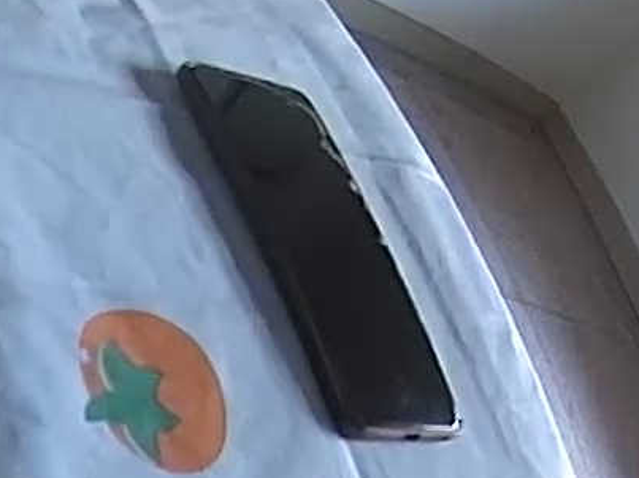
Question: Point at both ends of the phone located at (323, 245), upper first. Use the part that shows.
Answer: (218, 49) and (406, 452)

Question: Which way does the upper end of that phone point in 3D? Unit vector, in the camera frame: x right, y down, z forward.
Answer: x=-0.36, y=-0.84, z=0.41

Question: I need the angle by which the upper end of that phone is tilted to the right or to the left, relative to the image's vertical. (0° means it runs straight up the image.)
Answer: to the left by 25°

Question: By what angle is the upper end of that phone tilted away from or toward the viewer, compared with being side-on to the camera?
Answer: away from the viewer by 25°

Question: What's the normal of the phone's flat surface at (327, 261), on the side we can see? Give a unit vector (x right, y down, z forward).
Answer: x=0.66, y=-0.54, z=-0.53

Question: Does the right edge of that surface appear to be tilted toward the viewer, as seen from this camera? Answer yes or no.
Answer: no

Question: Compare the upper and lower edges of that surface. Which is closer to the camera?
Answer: the lower edge

